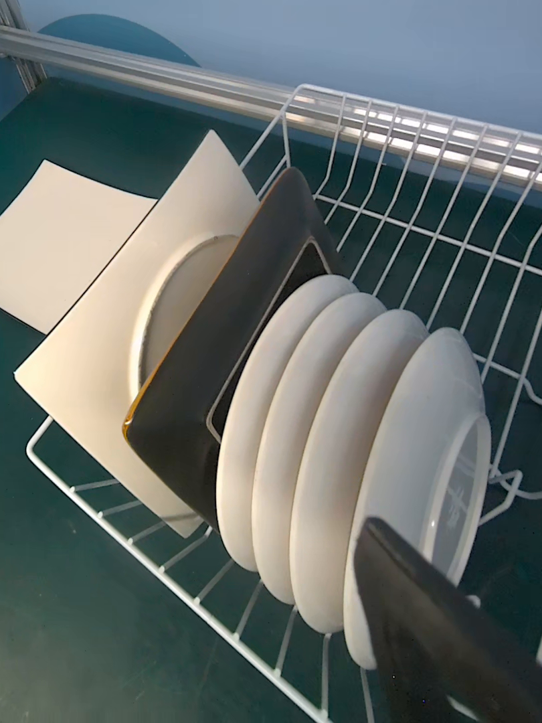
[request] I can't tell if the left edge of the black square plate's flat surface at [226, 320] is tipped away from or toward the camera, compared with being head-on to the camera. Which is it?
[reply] toward
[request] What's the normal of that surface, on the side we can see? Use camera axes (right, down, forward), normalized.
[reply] (0.62, 0.01, -0.78)
